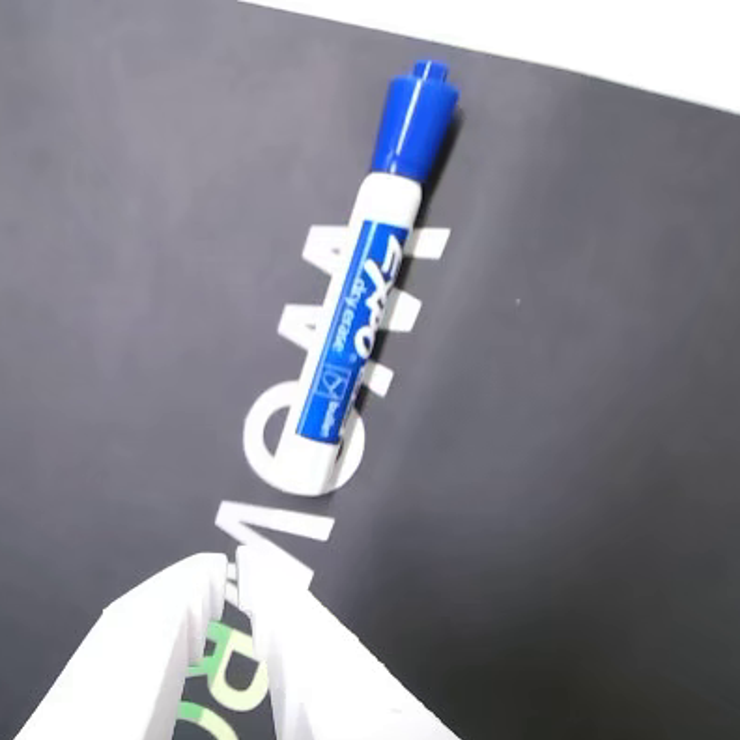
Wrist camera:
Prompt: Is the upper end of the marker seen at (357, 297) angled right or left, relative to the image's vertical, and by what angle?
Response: right by 18°

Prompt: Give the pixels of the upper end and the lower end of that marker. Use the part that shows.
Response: (435, 61) and (293, 491)

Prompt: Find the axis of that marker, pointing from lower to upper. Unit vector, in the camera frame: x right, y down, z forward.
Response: (0.30, -0.95, -0.12)

